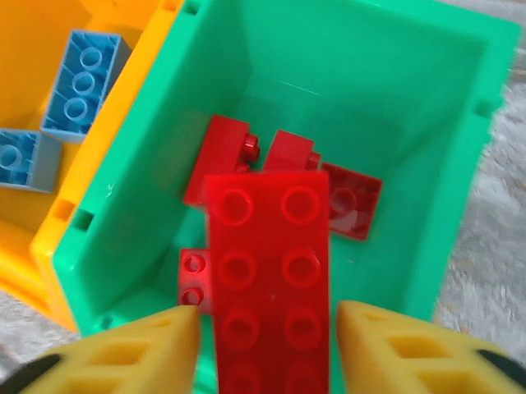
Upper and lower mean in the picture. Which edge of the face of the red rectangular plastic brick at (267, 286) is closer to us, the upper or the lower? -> the upper edge
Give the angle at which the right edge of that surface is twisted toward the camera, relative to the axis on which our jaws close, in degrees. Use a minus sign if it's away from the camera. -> 2
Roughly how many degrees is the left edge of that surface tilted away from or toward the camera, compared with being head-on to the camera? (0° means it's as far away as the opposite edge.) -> 2° away from the camera
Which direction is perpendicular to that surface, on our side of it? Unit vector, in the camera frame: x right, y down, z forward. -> (-0.04, 0.08, -1.00)
